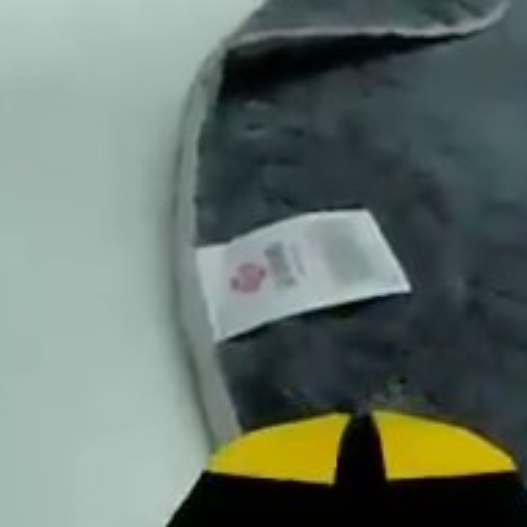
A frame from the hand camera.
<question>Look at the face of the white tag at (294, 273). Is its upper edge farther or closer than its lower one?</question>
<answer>farther</answer>
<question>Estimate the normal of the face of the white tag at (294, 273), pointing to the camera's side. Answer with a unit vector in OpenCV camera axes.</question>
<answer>(-0.04, -0.61, -0.79)</answer>
